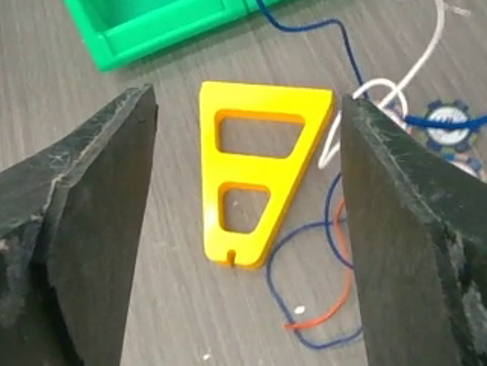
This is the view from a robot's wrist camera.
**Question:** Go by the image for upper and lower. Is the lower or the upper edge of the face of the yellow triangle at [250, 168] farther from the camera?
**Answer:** The upper edge

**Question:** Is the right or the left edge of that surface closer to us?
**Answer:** The right edge

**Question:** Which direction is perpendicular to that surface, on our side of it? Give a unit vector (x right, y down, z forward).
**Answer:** [-0.22, -0.36, -0.91]

